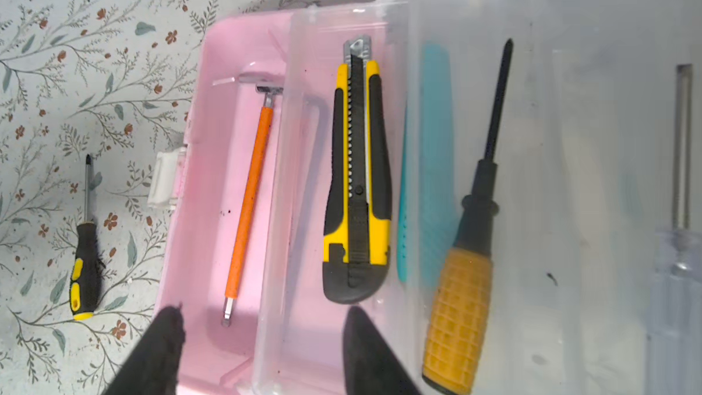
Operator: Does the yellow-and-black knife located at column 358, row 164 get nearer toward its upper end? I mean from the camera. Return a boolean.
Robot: false
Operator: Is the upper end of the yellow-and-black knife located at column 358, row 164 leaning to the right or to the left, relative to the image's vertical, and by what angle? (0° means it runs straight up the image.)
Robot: 0°
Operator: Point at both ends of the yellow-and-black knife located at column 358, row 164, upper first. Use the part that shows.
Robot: column 359, row 35 and column 357, row 305
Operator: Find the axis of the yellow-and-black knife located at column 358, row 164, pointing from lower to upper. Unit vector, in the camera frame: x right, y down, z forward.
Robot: (0.04, -0.98, 0.19)
